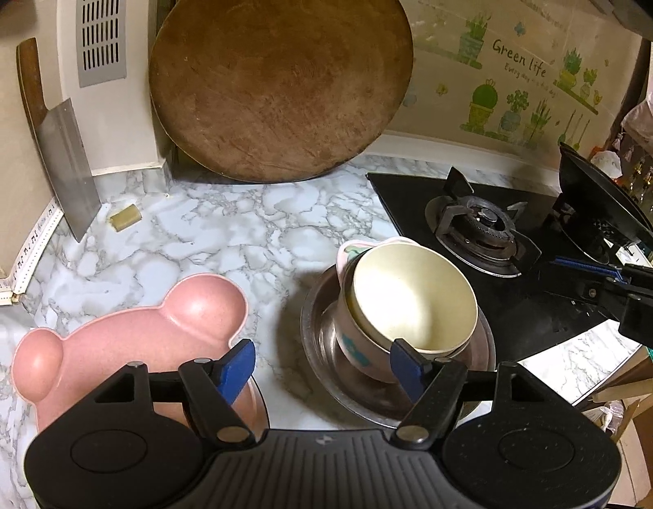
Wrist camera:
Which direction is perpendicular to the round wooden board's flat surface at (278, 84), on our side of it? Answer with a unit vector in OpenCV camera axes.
[0.31, 0.73, -0.61]
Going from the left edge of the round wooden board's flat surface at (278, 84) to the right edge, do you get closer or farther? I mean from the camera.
Farther.
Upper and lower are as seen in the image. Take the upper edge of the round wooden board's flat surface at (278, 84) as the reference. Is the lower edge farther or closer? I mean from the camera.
Farther.
